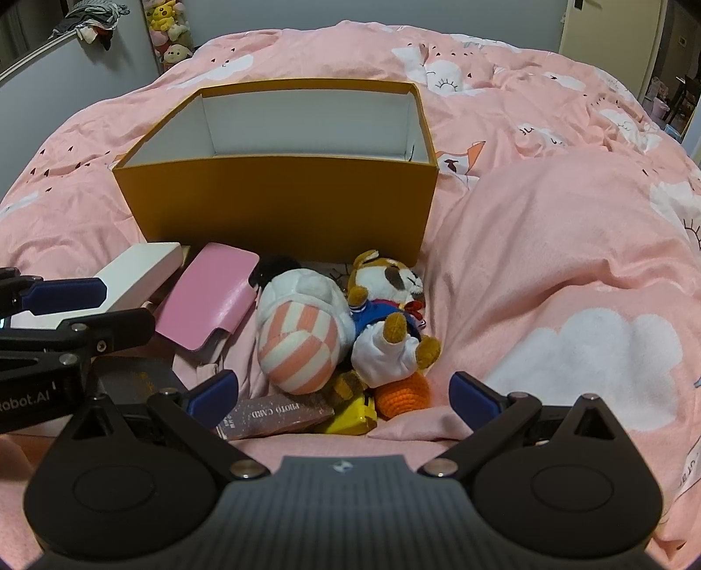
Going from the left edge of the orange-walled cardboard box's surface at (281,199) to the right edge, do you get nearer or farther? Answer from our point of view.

Nearer.

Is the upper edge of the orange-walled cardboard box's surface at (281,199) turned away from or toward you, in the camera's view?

Toward.

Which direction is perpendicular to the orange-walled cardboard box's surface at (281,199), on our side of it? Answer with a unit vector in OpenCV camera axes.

x=-0.08, y=0.78, z=-0.62

